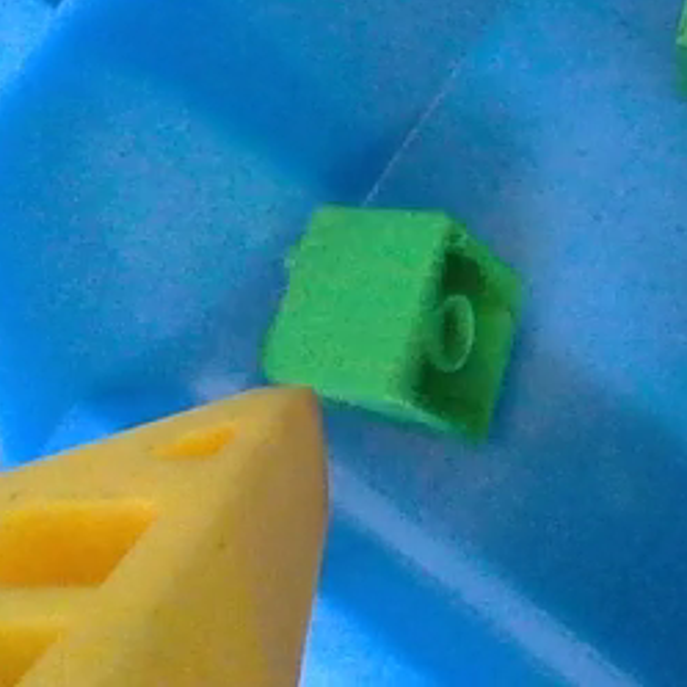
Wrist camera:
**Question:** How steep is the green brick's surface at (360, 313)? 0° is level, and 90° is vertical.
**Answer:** 13°

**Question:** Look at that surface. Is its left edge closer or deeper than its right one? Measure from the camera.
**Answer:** deeper

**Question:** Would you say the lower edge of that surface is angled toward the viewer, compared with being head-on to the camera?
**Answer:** yes

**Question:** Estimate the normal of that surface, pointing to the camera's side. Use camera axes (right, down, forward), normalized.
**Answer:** [-0.46, -0.22, -0.86]

